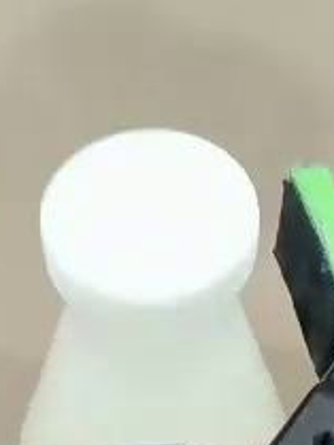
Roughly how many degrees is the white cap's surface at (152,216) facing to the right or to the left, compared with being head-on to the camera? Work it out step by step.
Normal (right, down, forward): x=0.00, y=-0.59, z=-0.81
Result: 1° to the left
